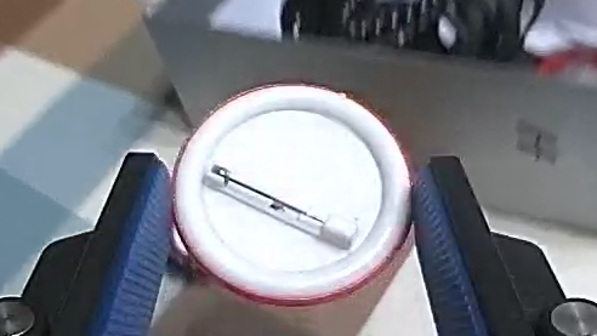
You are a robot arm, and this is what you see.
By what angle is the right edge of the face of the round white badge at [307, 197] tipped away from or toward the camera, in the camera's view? 4° away from the camera.
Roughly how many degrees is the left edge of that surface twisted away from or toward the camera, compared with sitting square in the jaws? 3° toward the camera.
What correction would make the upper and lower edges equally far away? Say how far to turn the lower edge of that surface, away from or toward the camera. Turn it 21° away from the camera.
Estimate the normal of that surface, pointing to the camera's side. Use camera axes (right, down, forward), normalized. (0.05, -0.39, -0.92)
